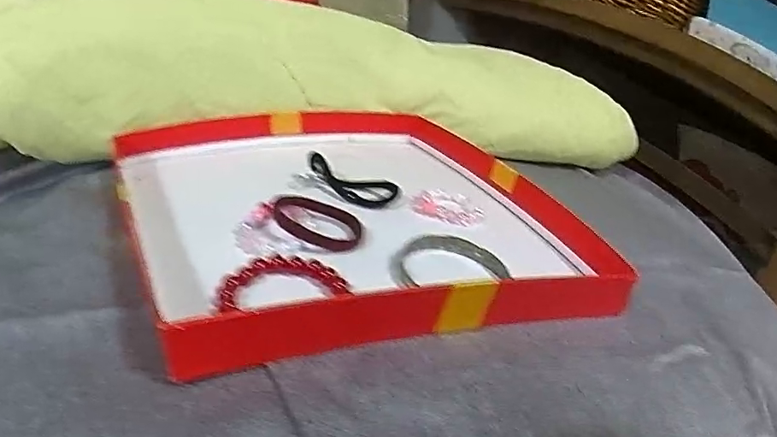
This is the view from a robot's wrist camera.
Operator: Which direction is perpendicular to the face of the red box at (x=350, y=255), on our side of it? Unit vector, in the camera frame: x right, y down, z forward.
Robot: x=0.13, y=-0.90, z=-0.43
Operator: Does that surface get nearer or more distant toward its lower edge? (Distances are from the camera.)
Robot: nearer
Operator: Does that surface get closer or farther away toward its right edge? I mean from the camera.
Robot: farther away
